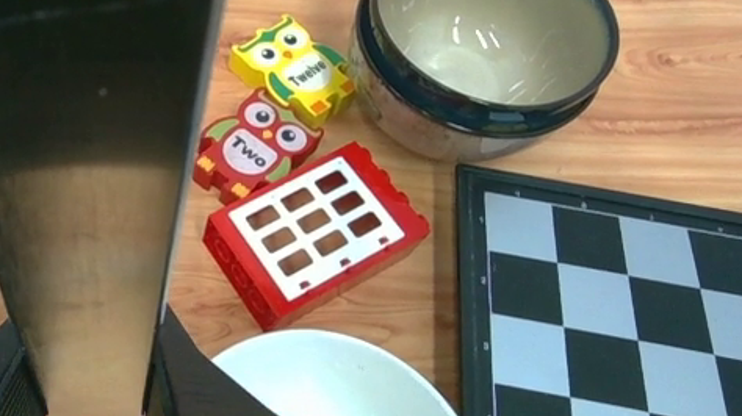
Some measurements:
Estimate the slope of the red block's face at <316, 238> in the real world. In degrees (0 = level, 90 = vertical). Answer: 0°
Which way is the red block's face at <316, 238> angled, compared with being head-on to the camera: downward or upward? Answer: Up
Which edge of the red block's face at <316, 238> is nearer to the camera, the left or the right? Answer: Left
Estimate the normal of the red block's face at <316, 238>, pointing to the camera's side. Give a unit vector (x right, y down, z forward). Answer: x=0.30, y=-0.46, z=-0.84
